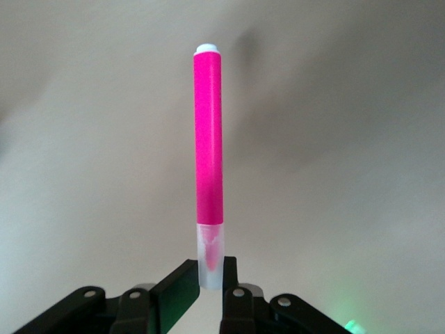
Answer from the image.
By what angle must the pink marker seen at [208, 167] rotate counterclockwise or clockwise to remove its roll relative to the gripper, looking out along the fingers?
0 degrees
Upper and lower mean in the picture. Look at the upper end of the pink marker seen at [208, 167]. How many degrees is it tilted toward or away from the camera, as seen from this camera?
6 degrees toward
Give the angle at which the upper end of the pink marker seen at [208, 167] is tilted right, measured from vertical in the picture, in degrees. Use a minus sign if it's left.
-1
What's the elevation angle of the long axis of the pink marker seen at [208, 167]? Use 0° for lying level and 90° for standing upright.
29 degrees
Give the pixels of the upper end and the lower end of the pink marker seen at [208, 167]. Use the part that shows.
[205, 44] and [211, 289]
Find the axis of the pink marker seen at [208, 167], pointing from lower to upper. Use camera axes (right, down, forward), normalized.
x=-0.02, y=-1.00, z=-0.09
